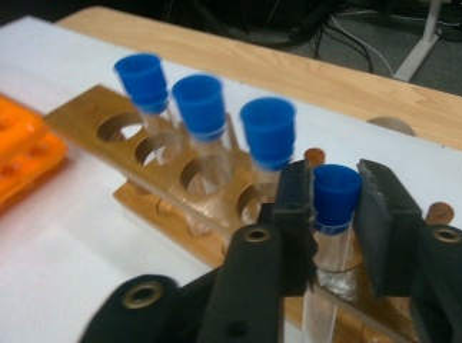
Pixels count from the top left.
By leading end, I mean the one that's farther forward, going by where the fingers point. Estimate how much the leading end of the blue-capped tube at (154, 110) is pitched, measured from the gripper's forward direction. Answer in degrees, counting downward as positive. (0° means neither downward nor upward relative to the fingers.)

60

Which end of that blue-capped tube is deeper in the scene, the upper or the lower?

lower

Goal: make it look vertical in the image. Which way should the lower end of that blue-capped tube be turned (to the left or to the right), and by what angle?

turn it left by 22°

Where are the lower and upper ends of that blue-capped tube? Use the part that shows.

(174, 160) and (132, 54)

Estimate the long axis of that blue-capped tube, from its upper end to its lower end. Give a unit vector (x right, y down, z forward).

[0.14, 0.67, 0.73]

